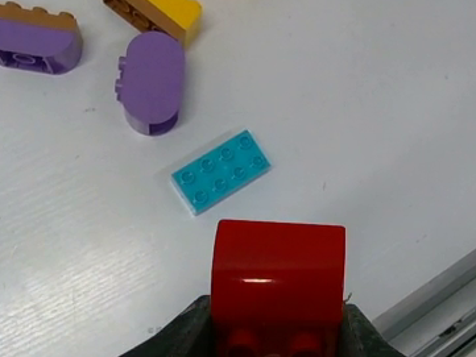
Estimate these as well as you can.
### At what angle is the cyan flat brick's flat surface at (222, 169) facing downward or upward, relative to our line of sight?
12 degrees up.

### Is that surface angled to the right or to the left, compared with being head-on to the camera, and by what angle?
6 degrees right.

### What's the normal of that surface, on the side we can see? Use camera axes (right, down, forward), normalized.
[0.14, -0.20, -0.97]

